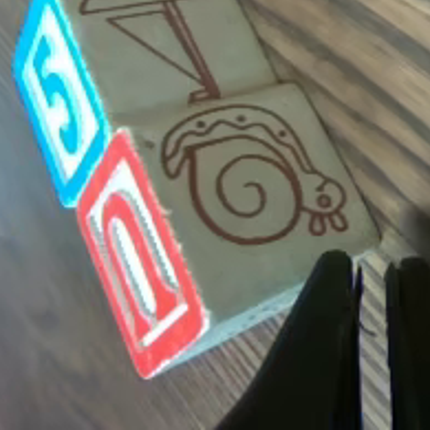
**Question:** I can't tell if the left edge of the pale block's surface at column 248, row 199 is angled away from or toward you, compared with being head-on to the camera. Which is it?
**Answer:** Toward

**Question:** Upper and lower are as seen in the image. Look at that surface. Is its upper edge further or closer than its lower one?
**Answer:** Further

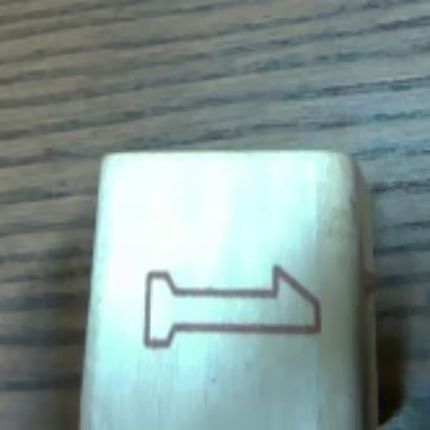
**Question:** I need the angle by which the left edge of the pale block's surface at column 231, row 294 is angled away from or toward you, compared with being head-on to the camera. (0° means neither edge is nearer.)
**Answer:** Away by 13 degrees

